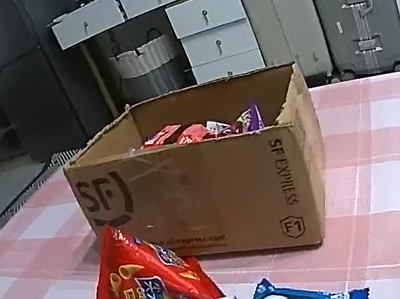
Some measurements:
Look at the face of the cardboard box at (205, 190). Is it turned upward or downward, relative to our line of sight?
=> down
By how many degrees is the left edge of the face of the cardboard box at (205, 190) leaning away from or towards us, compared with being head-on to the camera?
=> away by 18 deg
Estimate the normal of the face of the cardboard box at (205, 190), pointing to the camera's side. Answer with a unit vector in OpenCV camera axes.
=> (-0.27, 0.47, -0.84)
